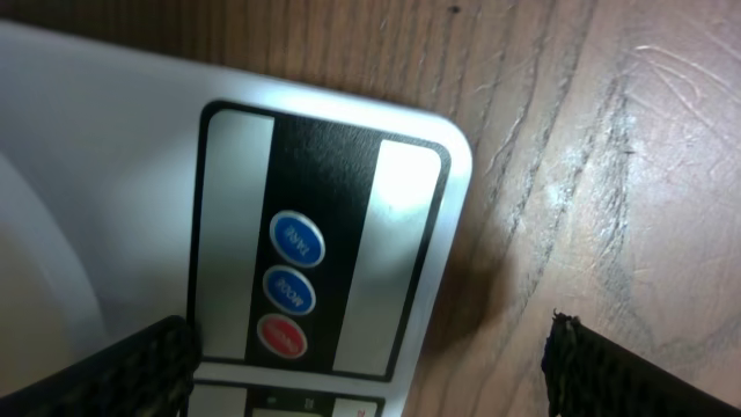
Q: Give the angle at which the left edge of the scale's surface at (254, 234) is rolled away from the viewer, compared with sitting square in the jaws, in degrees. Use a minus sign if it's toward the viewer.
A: -4
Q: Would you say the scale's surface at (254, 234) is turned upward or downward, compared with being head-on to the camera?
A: Down
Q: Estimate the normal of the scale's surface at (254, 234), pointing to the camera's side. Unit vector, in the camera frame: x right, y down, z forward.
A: x=0.07, y=0.31, z=-0.95
